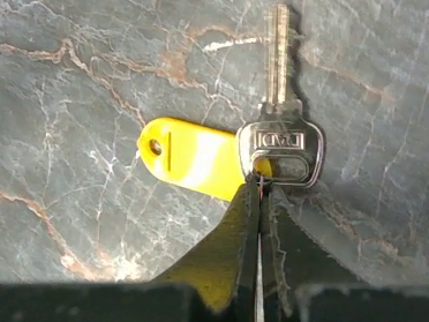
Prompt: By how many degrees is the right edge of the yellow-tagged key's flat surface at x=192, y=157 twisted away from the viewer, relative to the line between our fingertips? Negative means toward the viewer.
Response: -24

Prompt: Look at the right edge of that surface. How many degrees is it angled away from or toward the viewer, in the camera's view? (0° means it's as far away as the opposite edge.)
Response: 33 deg toward the viewer

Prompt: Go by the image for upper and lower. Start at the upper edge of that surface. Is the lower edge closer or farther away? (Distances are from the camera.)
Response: Farther away

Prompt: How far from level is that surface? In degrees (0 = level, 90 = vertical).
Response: 1 deg

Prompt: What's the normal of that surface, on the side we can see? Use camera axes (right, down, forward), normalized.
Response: x=-0.49, y=0.19, z=-0.85

